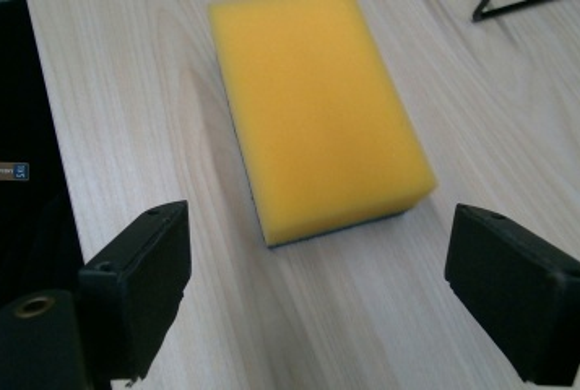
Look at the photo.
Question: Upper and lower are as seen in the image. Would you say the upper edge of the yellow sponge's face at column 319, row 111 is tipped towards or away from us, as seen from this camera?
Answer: away from us

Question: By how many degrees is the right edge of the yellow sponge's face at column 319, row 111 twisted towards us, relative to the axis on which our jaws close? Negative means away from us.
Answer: -2

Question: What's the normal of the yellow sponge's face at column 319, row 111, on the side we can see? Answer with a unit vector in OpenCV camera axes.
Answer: (0.07, -0.31, -0.95)

